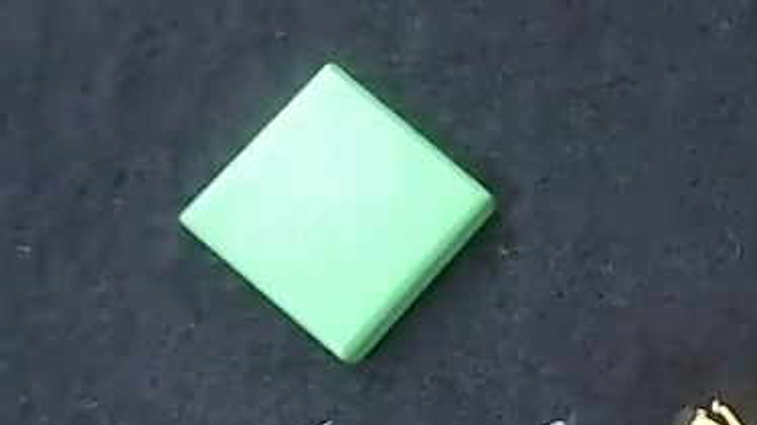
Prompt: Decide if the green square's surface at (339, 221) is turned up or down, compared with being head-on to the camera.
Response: Up

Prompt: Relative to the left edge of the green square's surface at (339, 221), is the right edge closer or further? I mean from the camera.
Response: Closer

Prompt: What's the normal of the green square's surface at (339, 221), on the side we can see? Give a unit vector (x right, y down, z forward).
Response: (-0.22, -0.24, -0.95)

